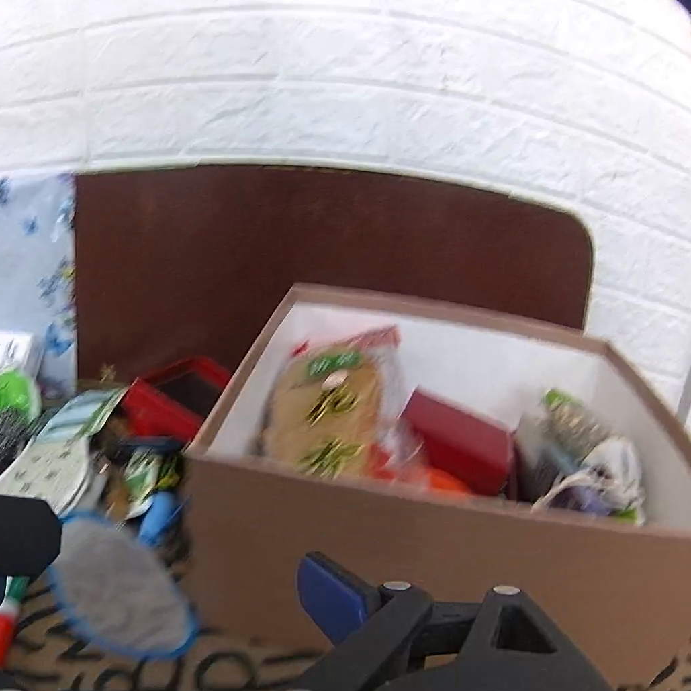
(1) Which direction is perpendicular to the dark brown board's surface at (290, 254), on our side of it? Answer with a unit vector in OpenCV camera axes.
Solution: [-0.03, 0.27, -0.96]
